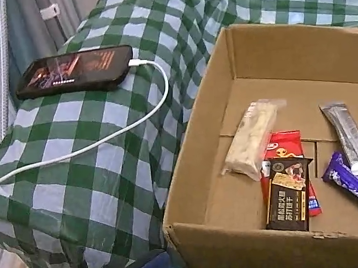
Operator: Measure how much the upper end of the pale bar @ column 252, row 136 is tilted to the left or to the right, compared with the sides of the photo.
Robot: Right by 19°
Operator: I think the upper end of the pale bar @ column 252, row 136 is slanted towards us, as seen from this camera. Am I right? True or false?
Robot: False
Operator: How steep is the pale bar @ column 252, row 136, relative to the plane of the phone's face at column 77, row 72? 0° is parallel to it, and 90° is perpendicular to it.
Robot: 5°
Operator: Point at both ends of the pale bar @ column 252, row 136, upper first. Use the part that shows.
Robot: column 268, row 92 and column 238, row 179
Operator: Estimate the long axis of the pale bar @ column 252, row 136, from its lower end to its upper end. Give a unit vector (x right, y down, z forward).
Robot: (0.37, -0.77, 0.52)
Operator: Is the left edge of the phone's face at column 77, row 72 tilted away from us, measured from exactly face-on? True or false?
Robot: True
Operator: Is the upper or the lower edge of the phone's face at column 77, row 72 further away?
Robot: Upper
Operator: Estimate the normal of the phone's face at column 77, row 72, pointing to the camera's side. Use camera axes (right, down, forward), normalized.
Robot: (-0.16, -0.68, -0.71)
